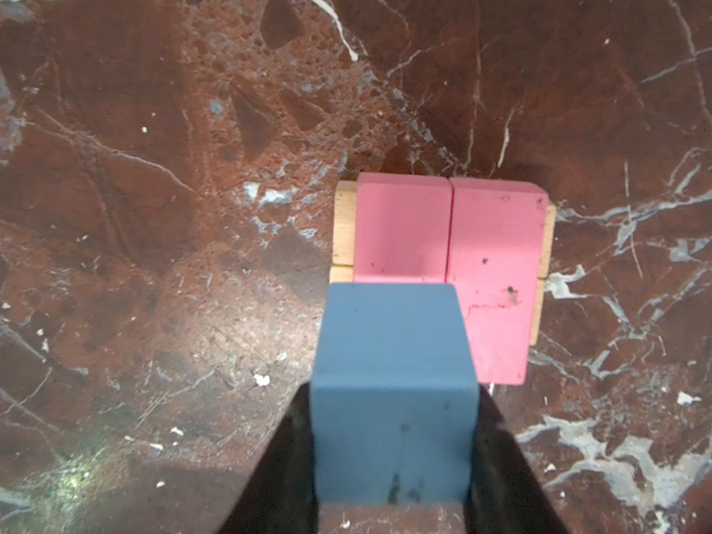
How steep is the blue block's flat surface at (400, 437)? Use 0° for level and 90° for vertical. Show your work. Normal (right, down, forward): x=-0.04, y=0.47, z=-0.88
Up: x=-0.06, y=0.40, z=-0.91
Result: 5°.
